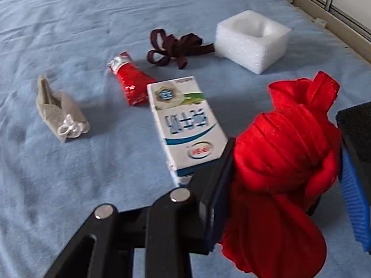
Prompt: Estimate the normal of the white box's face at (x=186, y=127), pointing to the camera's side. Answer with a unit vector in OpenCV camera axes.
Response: x=-0.06, y=-0.66, z=-0.75

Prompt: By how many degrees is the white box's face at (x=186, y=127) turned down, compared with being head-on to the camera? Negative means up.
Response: -44

